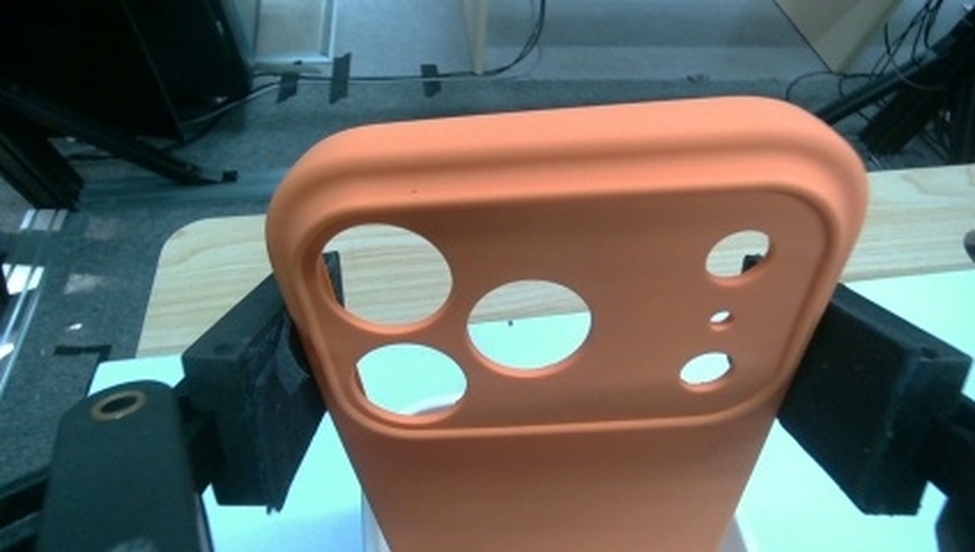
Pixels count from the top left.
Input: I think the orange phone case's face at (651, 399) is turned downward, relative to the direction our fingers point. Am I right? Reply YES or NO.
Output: YES
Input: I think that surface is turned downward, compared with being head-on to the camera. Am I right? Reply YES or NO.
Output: YES
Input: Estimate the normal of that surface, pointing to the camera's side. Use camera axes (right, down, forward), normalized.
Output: (0.01, 0.53, -0.85)
